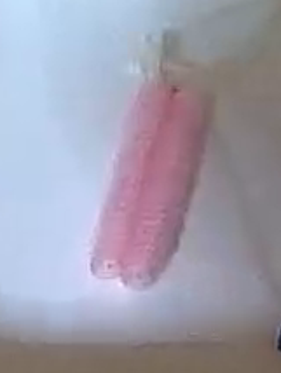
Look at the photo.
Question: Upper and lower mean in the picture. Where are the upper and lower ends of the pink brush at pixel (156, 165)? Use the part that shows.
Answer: (183, 42) and (128, 286)

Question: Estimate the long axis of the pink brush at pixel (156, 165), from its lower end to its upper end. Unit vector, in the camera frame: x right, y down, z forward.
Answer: [0.20, -0.87, 0.45]

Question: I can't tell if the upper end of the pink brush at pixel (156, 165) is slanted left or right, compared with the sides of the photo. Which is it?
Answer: Right.

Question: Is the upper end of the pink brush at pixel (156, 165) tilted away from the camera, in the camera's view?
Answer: Yes.

